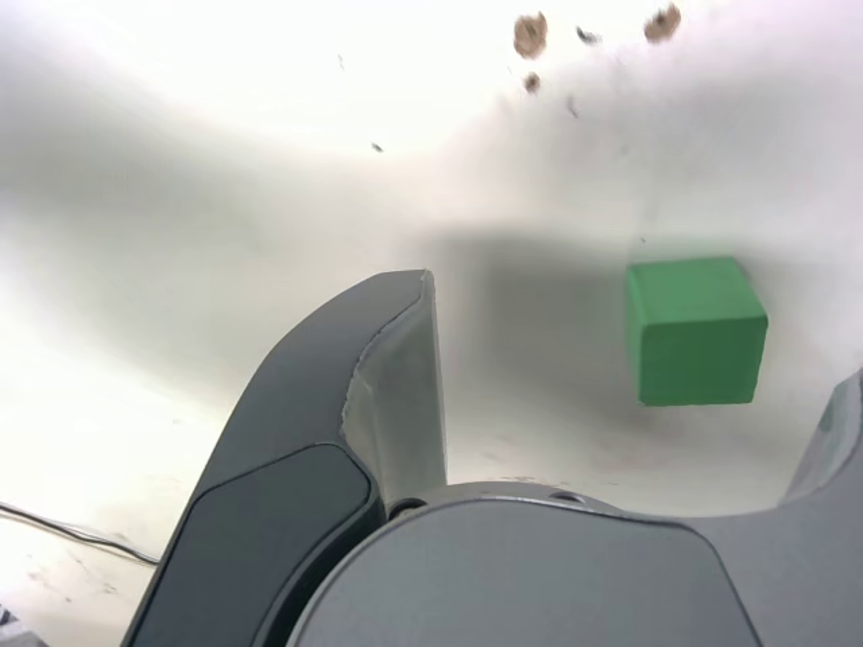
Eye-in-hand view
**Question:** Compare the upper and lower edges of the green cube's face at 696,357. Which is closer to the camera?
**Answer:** upper

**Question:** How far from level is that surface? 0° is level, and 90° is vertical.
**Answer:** 2 degrees

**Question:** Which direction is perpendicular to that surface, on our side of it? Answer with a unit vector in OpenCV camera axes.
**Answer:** x=-0.14, y=0.56, z=-0.82

